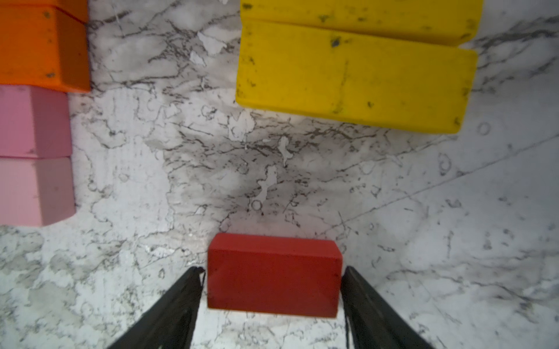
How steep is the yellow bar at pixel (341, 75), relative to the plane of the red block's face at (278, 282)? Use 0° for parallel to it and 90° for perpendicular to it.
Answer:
0 degrees
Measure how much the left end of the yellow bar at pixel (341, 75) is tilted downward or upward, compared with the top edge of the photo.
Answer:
upward by 9 degrees
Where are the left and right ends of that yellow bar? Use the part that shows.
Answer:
(237, 59) and (476, 96)
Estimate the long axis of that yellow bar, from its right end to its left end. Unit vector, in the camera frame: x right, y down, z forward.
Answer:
(-0.99, -0.15, -0.02)
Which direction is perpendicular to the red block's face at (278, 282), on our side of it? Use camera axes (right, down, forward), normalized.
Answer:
(0.01, 0.15, -0.99)
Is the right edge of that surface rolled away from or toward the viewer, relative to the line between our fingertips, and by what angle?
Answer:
toward the viewer by 1 degree
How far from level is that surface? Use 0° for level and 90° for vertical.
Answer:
1 degree
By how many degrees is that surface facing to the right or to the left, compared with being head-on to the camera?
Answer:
0 degrees
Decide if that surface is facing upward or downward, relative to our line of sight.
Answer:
downward
